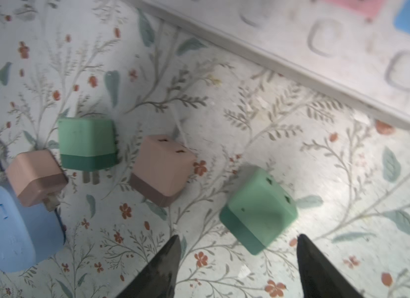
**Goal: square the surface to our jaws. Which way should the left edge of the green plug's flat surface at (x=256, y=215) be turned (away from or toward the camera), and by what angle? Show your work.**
Normal (right, down, forward): (-0.41, 0.14, -0.90)
Line between the fingertips: (0.98, 0.00, -0.18)
Result: turn it toward the camera by 14 degrees

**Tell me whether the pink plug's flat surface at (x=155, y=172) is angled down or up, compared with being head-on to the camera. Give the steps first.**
Normal (right, down, forward): (-0.40, 0.13, -0.91)
Result: down

